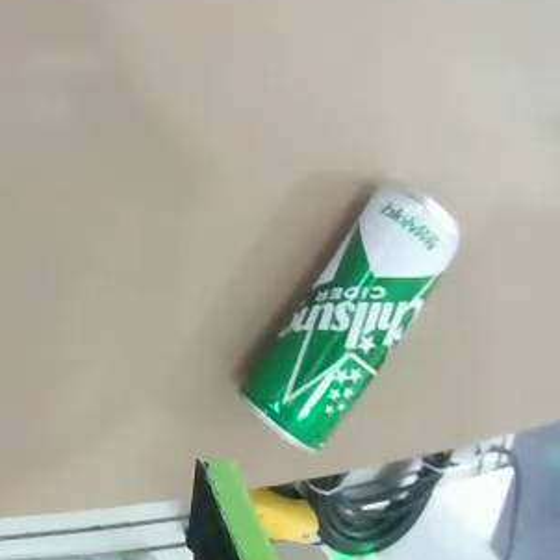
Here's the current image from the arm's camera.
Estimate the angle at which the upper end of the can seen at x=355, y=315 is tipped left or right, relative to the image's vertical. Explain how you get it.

Ends: upper x=428, y=196; lower x=275, y=429
Result: Right by 33°

